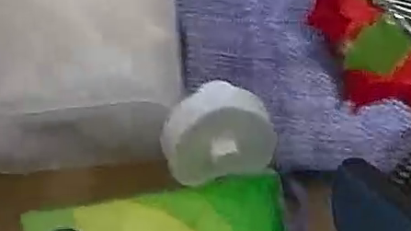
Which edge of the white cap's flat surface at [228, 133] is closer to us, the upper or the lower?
The upper edge
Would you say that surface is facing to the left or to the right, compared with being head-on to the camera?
To the right
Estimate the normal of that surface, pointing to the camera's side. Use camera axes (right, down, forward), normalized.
x=0.16, y=0.43, z=-0.89
